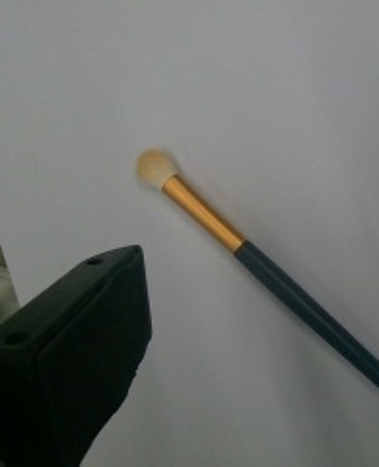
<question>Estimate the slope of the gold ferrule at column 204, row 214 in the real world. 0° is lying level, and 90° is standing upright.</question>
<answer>0°</answer>
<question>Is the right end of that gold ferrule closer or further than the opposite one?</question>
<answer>Closer</answer>
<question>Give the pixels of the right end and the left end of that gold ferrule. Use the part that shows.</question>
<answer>column 239, row 247 and column 167, row 180</answer>
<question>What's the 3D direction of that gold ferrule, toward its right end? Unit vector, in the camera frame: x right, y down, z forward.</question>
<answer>x=0.70, y=0.68, z=-0.23</answer>
